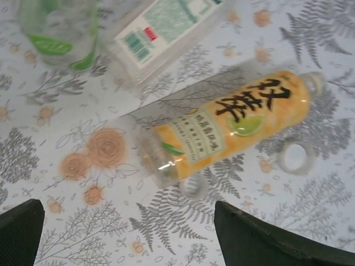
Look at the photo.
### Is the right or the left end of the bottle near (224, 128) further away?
Right.

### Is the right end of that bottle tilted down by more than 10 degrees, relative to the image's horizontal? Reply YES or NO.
NO

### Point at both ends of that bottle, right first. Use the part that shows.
(324, 79) and (144, 166)

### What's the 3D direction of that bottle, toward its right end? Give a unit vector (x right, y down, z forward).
(0.87, -0.41, 0.29)

